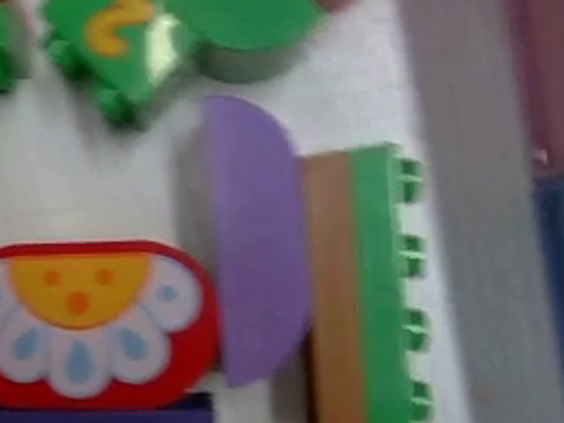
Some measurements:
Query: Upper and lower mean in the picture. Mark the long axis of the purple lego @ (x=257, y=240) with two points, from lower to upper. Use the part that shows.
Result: (x=272, y=382) and (x=241, y=90)
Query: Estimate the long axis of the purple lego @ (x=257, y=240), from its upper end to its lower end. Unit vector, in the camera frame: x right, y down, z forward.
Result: (0.14, 0.99, -0.07)
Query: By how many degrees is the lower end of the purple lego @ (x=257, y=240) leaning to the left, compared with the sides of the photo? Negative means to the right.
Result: -6
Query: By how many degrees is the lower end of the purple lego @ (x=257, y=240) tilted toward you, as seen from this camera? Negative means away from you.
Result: 2
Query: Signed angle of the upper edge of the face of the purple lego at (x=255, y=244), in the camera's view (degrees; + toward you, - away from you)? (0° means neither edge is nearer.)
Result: -2
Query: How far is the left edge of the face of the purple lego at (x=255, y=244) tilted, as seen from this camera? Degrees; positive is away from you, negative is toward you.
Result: -4
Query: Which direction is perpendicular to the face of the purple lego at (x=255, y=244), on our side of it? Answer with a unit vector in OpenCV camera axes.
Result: (0.10, -0.08, -0.99)
